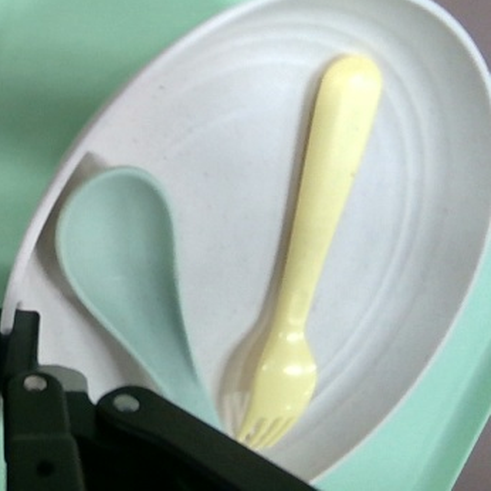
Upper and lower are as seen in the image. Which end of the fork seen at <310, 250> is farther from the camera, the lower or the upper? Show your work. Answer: Ends: upper <353, 55>; lower <264, 453>
Axis, lower to upper (right, down, forward): x=0.19, y=-0.92, z=-0.34
Result: The lower end
